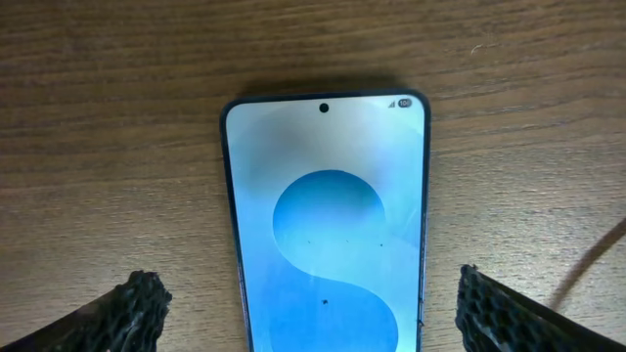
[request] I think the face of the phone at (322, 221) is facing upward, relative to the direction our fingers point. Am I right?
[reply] yes
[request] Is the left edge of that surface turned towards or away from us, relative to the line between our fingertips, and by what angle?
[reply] away by 1 degree
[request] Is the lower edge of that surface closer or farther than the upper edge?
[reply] farther
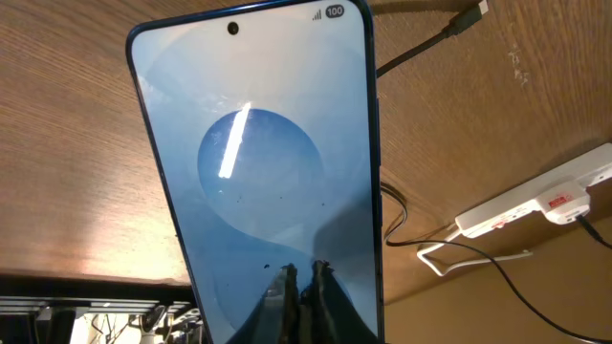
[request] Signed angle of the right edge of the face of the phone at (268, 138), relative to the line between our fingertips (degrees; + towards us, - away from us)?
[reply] 4
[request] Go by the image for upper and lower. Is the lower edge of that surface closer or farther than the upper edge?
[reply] farther
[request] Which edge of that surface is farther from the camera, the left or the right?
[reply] left
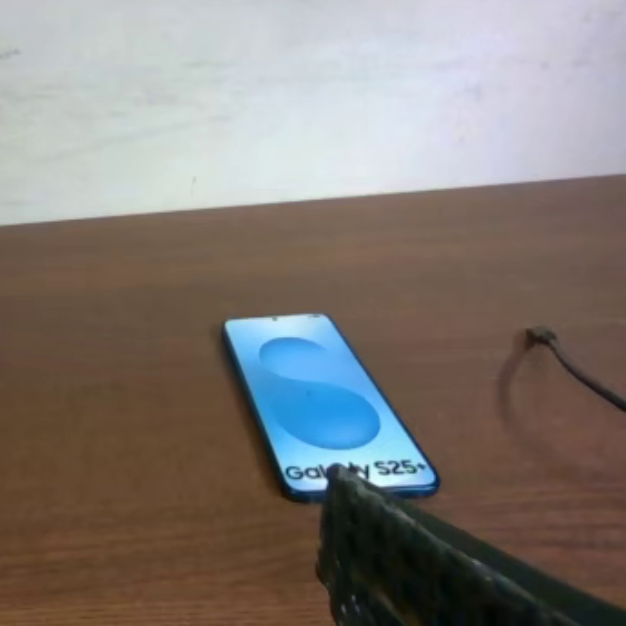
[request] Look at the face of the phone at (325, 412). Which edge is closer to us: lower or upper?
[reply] lower
